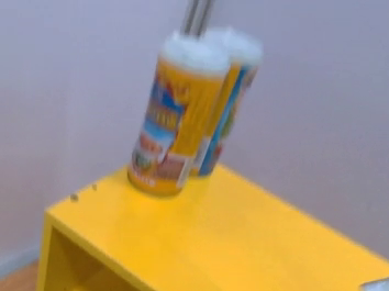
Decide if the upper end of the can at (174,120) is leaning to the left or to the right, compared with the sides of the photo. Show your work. Ends: upper (199,38); lower (152,193)
Result: right
